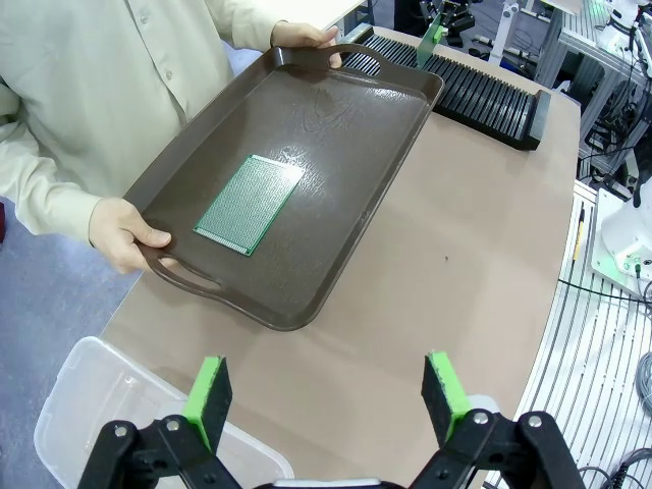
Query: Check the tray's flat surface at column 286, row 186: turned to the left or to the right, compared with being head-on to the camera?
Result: to the left
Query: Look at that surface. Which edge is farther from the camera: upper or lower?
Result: the upper edge
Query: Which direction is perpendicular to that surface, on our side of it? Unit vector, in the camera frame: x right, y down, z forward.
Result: (-0.14, -0.45, -0.88)
